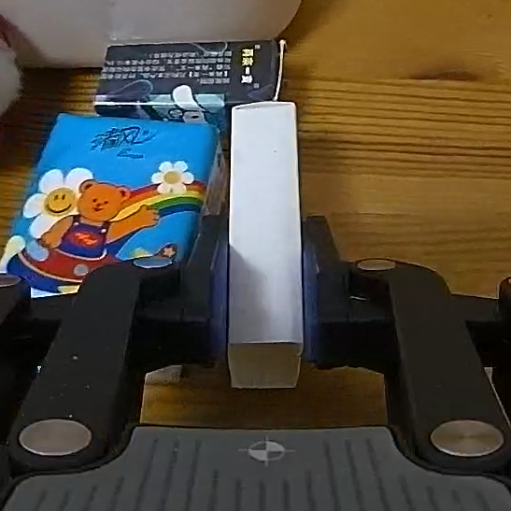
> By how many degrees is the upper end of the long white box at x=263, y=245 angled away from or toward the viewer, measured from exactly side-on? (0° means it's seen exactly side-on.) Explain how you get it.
Ends: upper x=264, y=100; lower x=263, y=389
Axis, lower to upper (right, down, forward): [0.01, -0.92, 0.39]
Result: away from the viewer by 25°
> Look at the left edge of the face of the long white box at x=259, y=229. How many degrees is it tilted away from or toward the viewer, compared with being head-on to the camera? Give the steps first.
Normal (right, down, forward): [-0.06, -0.41, -0.91]
Result: away from the viewer by 3°
